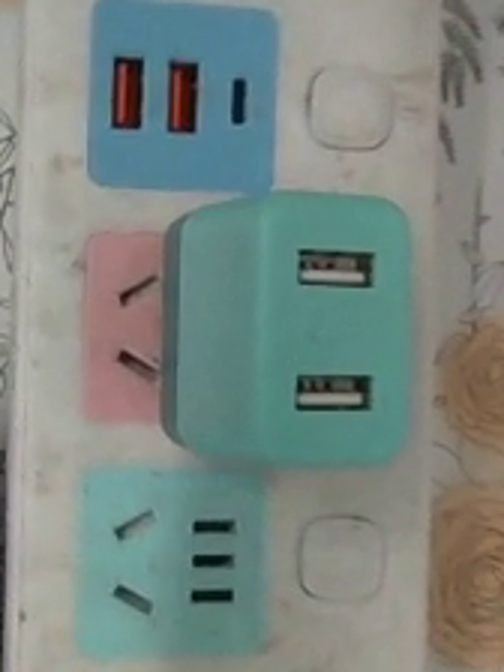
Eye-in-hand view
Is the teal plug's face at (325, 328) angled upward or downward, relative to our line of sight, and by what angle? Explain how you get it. Normal (right, down, forward): x=0.37, y=0.00, z=-0.93
Result: 1 deg upward
